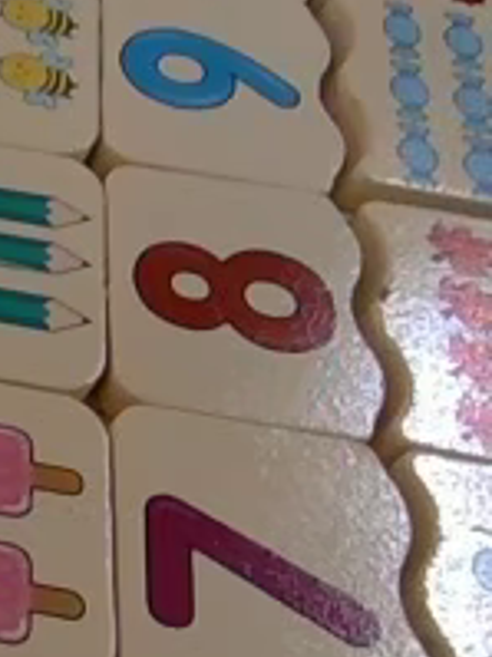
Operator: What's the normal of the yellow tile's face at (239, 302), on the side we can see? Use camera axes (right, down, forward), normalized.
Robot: [0.42, -0.61, -0.67]
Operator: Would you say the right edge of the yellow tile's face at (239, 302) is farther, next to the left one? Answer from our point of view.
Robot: yes
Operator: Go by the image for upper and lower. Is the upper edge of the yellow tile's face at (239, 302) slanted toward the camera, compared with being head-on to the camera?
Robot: no
